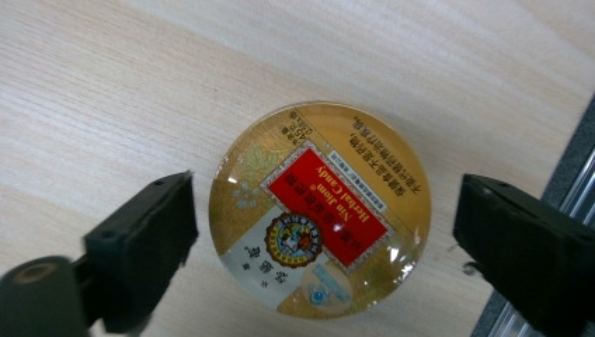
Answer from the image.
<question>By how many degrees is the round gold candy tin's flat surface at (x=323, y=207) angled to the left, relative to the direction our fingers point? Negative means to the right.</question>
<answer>-1</answer>
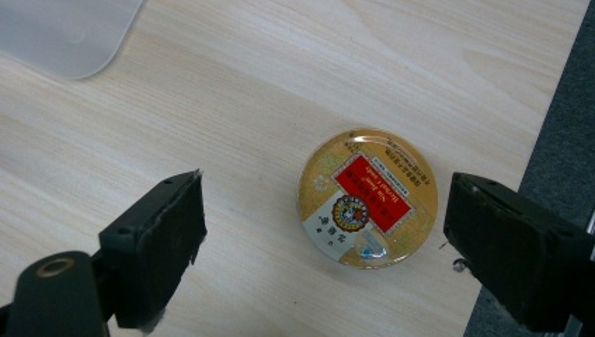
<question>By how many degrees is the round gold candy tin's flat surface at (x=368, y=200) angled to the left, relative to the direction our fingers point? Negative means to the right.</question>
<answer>0</answer>
